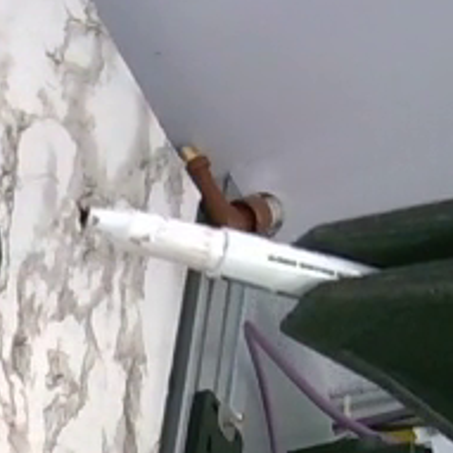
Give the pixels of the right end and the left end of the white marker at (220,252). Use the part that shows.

(364,288) and (83,218)

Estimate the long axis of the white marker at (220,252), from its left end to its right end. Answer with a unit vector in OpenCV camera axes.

x=0.89, y=0.27, z=0.38

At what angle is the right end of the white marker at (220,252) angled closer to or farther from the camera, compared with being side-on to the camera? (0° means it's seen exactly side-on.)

Farther by 23 degrees

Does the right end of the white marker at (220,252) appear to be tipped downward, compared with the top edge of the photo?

Yes

